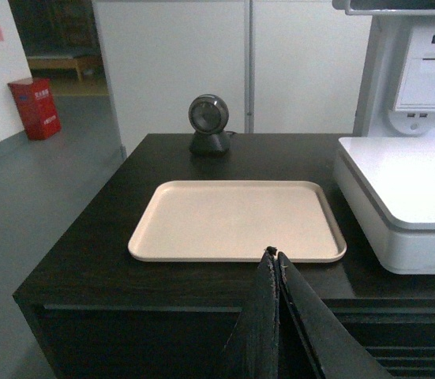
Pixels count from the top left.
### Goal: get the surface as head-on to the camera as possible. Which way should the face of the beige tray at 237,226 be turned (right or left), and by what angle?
turn it right by 3 degrees

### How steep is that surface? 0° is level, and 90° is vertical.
1 degree

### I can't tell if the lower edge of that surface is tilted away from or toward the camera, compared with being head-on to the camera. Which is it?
toward the camera

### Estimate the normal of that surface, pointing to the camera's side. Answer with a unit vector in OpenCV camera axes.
[-0.06, -0.88, -0.47]

